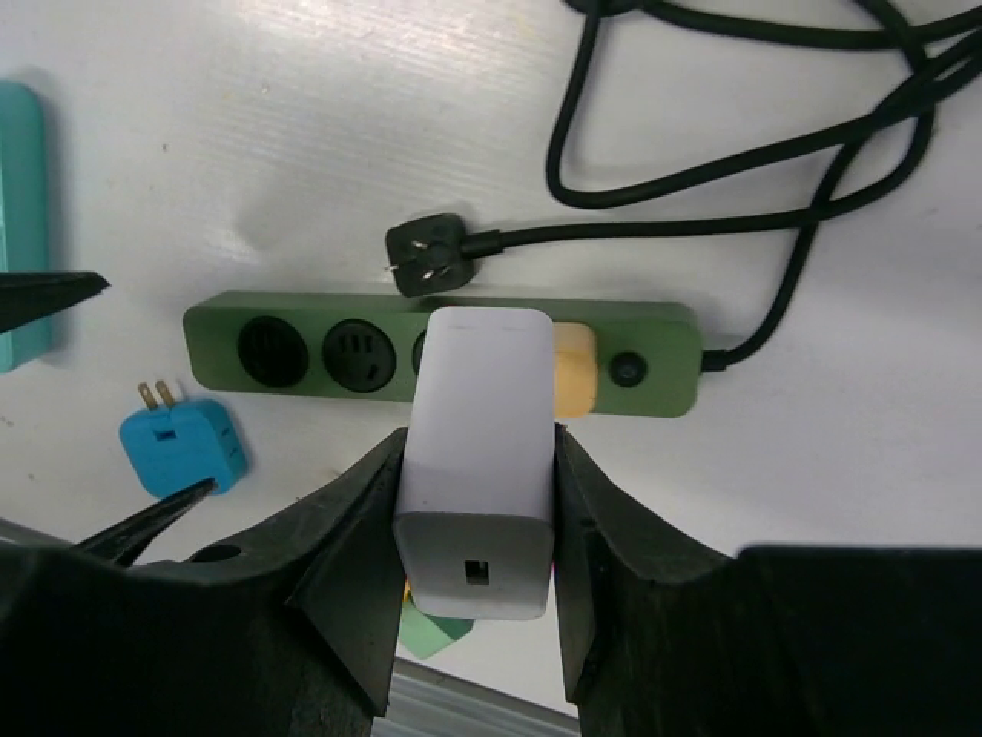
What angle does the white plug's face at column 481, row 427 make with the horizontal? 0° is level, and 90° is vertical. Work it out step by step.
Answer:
Normal (right, down, forward): (0.01, -0.66, -0.76)
Up: (-0.19, 0.36, -0.91)
Result: 63 degrees.
